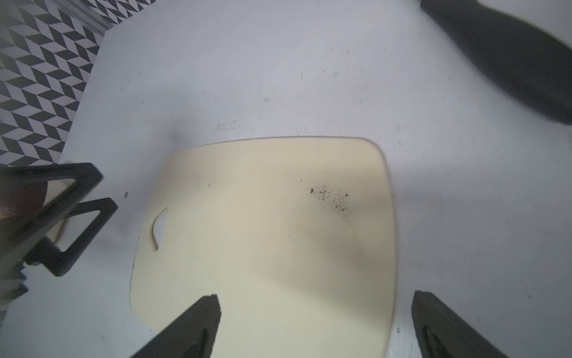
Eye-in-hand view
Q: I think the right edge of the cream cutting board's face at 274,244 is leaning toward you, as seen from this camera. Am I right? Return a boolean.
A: True
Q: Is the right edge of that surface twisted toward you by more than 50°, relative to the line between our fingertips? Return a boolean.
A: False
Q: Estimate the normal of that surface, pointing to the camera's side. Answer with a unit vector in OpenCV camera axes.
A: (-0.44, -0.26, -0.86)
